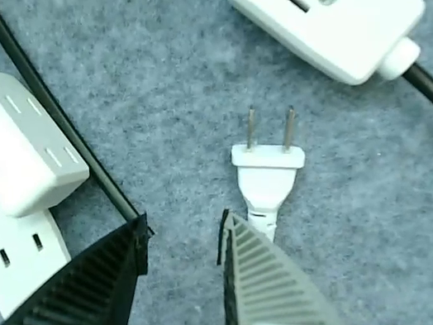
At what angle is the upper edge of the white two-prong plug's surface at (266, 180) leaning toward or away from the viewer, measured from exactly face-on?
toward the viewer by 10 degrees
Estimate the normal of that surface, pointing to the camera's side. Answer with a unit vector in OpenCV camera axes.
[0.01, 0.13, -0.99]
